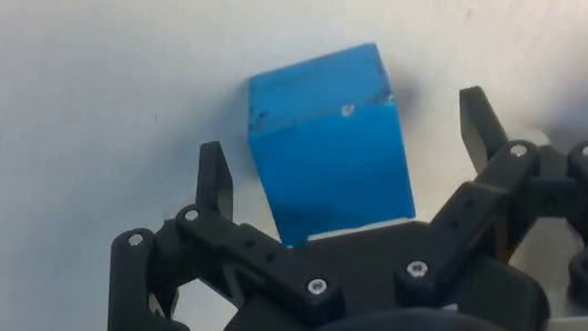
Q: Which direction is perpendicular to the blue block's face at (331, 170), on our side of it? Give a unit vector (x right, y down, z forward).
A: (0.03, 0.50, -0.86)
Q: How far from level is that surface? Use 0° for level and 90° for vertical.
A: 1°
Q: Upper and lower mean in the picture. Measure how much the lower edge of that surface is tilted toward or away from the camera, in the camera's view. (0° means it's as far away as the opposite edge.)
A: 31° away
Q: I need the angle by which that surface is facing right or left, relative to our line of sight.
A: 5° right
